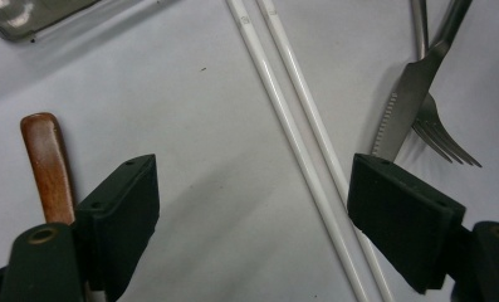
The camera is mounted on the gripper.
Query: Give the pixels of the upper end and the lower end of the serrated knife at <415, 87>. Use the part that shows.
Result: <466, 0> and <376, 156>
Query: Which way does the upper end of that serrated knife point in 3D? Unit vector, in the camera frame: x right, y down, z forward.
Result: (0.58, -0.73, 0.37)
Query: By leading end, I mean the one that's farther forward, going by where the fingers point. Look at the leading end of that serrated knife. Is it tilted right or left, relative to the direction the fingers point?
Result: right
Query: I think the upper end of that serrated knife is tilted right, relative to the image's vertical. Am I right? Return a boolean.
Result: true
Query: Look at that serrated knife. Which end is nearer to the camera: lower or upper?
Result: lower
